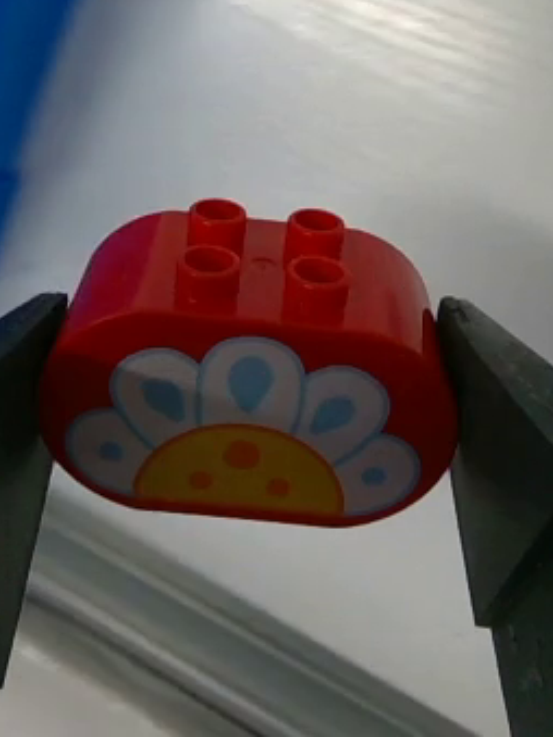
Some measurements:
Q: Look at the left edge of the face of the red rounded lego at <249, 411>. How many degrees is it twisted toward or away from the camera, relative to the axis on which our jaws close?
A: 0°.
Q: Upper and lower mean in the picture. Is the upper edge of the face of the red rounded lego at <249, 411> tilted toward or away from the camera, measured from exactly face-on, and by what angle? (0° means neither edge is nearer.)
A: Toward the camera by 38°.
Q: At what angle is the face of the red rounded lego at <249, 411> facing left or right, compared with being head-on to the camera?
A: Left by 3°.
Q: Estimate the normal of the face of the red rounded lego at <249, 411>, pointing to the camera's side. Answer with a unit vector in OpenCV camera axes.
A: x=-0.01, y=0.58, z=-0.81
